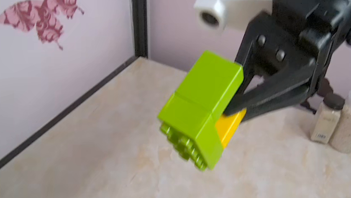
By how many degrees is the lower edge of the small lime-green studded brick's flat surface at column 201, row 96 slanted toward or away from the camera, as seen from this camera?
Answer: Toward by 25 degrees.
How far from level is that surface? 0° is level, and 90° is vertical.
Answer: 32 degrees.
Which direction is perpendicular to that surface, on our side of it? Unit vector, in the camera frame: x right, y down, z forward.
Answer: [-0.20, -0.41, -0.89]
